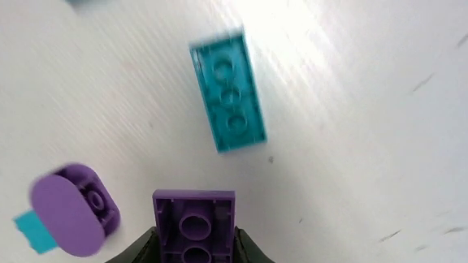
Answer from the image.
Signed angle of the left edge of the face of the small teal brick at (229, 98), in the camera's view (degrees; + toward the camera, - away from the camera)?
-5
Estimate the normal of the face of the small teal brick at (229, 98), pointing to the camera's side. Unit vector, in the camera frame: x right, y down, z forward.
(-0.07, 0.15, -0.99)
